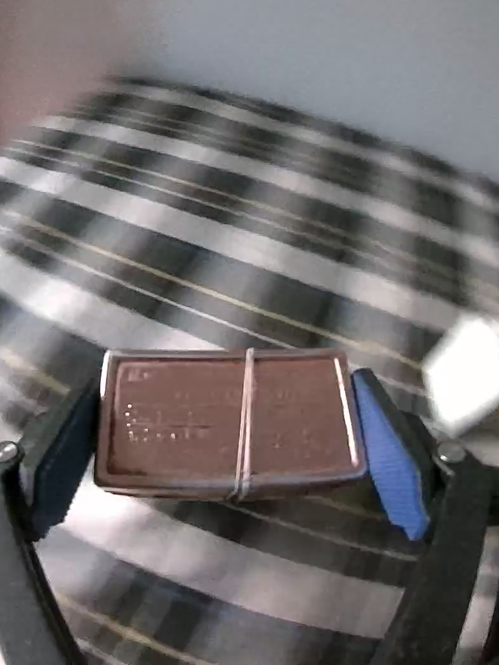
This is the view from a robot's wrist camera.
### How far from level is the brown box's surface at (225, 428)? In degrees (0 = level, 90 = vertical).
3°

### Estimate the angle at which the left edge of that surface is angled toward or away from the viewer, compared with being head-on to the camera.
toward by 2°

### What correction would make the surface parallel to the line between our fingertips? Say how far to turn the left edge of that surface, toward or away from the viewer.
turn it away from the viewer by 1°

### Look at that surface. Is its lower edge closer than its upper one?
yes

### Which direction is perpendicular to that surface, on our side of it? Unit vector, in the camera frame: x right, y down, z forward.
x=0.08, y=-0.51, z=-0.86

